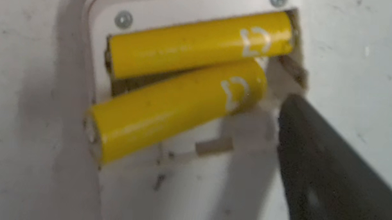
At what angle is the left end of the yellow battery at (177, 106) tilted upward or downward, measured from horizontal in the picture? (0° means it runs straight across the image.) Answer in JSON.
{"direction": "down", "degrees": 20}
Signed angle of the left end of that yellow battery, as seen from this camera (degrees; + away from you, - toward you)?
-16
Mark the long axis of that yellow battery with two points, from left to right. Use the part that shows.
(88, 139) and (265, 74)
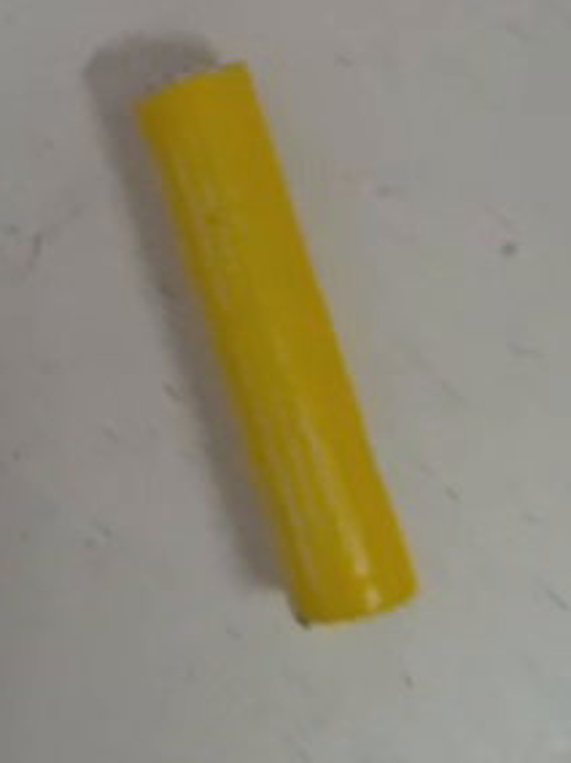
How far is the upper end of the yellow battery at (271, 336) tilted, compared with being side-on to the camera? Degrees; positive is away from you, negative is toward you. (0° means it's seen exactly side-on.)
-7
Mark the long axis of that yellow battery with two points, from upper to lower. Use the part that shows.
(187, 77) and (362, 616)
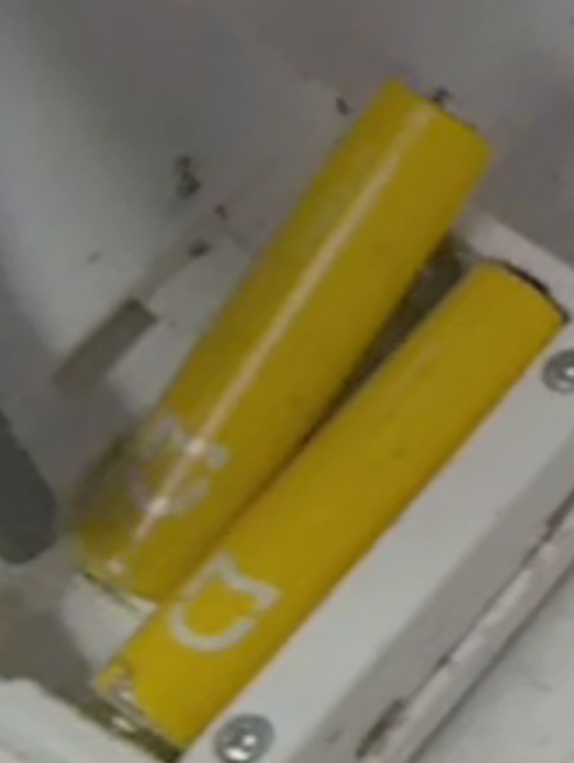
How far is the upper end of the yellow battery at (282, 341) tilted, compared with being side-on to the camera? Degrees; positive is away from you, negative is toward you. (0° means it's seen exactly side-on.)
1
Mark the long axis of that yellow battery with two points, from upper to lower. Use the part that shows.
(449, 112) and (105, 585)
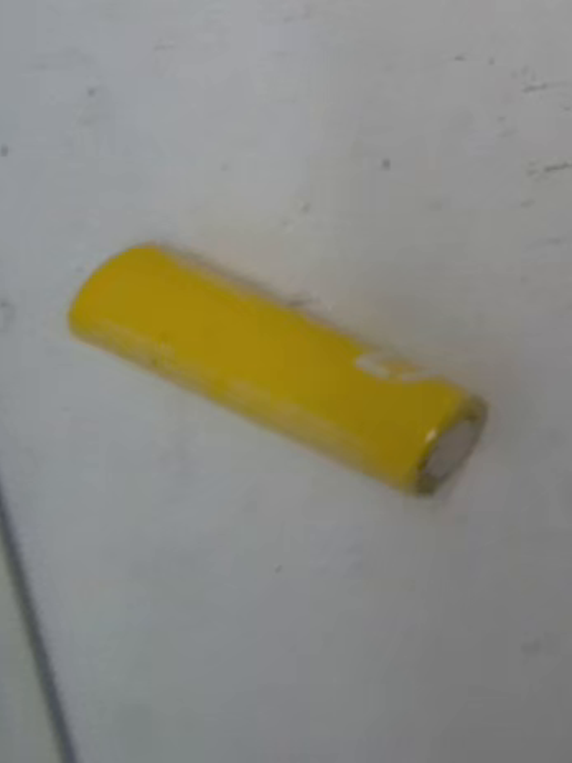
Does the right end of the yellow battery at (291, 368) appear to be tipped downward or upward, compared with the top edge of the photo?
down
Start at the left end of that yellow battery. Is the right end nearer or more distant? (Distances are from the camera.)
nearer
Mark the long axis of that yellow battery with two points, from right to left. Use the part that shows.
(465, 458) and (97, 269)
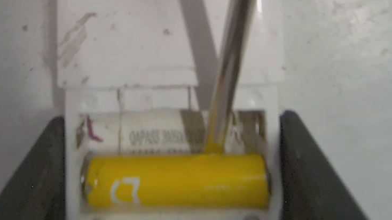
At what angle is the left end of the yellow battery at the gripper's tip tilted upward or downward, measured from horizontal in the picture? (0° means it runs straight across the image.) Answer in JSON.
{"direction": "none", "degrees": 0}
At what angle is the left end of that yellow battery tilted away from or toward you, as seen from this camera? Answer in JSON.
{"direction": "toward", "degrees": 1}
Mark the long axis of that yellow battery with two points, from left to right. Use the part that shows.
(81, 181) and (268, 180)
